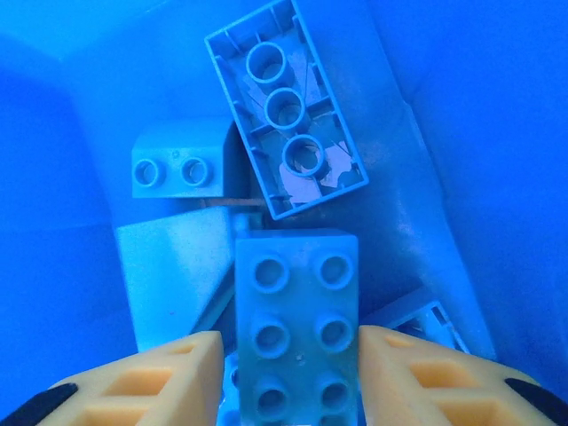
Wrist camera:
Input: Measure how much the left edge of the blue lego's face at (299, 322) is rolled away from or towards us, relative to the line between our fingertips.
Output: 3° towards.
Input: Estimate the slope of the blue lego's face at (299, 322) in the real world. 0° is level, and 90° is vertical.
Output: 14°.
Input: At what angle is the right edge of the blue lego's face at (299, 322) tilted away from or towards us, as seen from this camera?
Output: 5° away.
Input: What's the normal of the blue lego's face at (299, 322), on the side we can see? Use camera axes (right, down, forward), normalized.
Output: [0.04, 0.05, -1.00]
